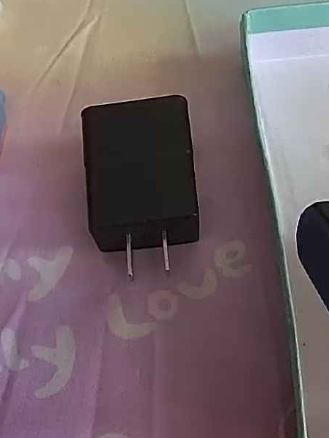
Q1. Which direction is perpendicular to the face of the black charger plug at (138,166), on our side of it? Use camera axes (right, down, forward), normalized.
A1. x=-0.03, y=-0.35, z=-0.94

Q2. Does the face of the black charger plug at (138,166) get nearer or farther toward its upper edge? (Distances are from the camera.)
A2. farther

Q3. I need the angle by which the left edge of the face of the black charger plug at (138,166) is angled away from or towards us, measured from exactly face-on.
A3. 5° away

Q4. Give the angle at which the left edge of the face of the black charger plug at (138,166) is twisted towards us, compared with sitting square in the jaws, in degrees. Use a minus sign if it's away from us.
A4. -8

